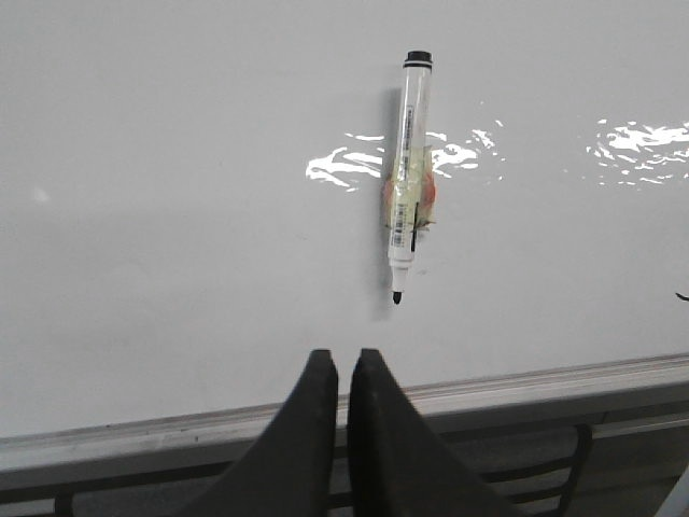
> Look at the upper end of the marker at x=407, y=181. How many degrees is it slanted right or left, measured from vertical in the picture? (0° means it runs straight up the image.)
Right by 5 deg
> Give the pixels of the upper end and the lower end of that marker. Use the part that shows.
x=419, y=51 and x=396, y=304
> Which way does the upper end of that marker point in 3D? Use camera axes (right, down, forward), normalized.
x=0.08, y=-0.98, z=-0.17
